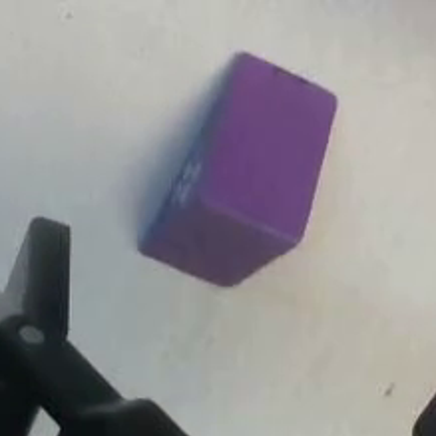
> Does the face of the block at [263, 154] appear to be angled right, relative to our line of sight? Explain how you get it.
Normal (right, down, forward): (0.33, -0.44, -0.84)
Result: Yes
